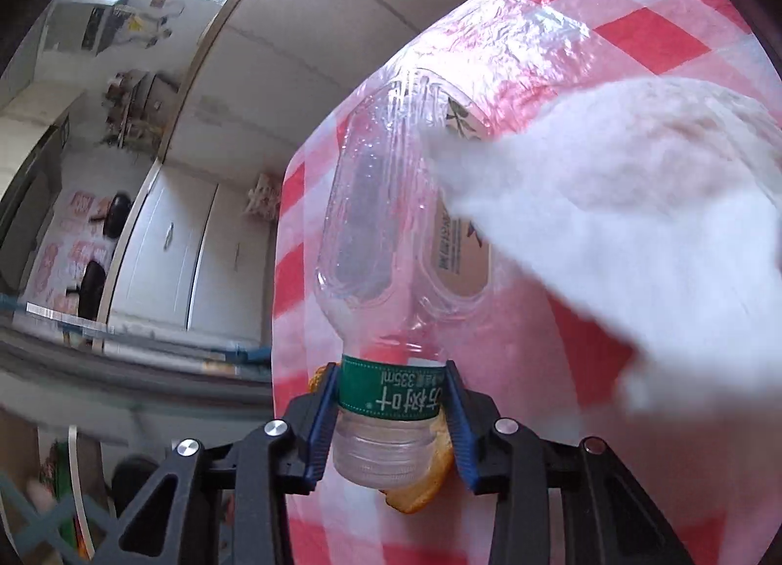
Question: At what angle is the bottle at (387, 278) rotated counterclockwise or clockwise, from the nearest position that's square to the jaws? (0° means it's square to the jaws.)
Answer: CCW by 1°

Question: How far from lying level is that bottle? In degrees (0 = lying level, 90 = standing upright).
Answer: 10°

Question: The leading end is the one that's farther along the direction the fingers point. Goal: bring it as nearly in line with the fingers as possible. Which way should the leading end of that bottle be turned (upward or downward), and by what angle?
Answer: Turn it down by 71°

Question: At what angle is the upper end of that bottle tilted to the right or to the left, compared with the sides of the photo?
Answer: 0°

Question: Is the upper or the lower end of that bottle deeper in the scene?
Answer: Upper

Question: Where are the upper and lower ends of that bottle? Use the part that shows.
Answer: (386, 69) and (388, 489)

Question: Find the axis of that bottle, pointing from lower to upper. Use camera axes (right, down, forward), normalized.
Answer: (-0.01, -0.99, 0.11)

